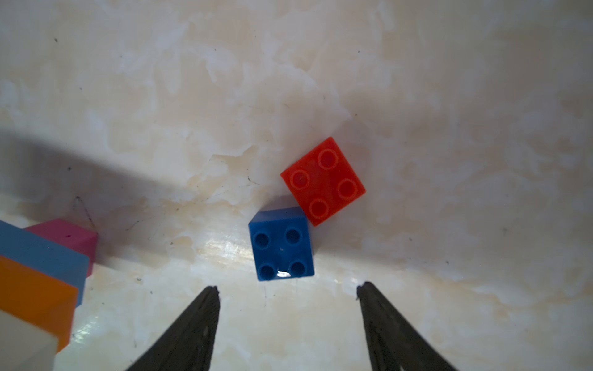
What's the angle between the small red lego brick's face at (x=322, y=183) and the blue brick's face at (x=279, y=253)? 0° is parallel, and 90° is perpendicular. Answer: 2°
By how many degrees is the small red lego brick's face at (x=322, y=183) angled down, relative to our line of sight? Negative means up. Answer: 5
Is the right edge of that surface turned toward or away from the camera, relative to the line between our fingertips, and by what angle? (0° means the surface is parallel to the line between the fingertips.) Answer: toward by 5°
